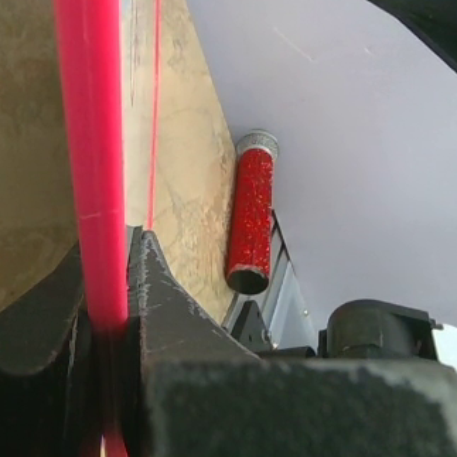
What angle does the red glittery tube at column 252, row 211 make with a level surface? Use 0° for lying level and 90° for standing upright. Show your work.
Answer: Ends: lower column 248, row 294; upper column 257, row 130
Axis, upper to lower (right, down, forward): x=-0.08, y=0.70, z=-0.71
Up: x=0.93, y=-0.21, z=-0.31
Result: 0 degrees
